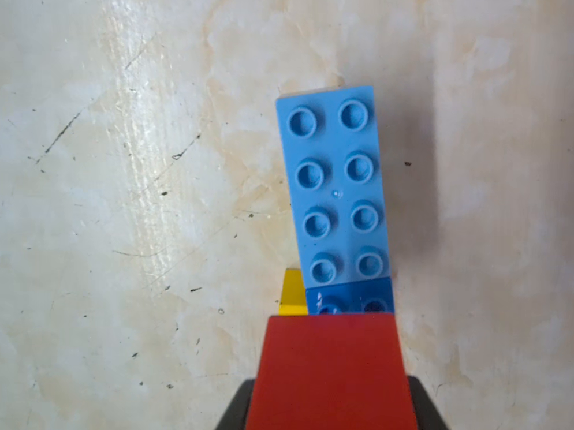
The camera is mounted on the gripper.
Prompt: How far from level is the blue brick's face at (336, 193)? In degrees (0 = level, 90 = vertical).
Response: 1 degree

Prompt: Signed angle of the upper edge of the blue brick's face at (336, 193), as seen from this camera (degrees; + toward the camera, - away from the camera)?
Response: 17

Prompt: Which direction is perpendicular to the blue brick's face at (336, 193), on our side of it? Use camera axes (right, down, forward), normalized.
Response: [-0.08, 0.34, -0.94]

